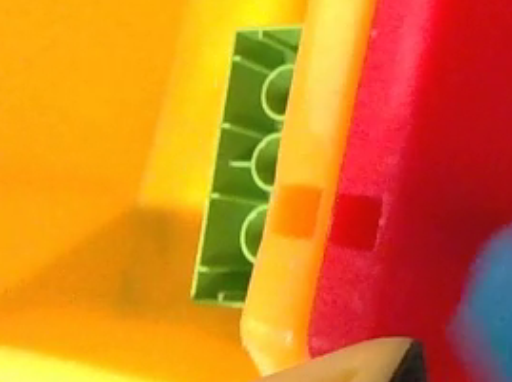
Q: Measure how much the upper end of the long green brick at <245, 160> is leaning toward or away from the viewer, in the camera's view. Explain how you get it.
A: Ends: upper <270, 22>; lower <220, 305>
Axis, lower to upper (right, down, forward): (0.14, -0.99, 0.06)
Result: 6° away.
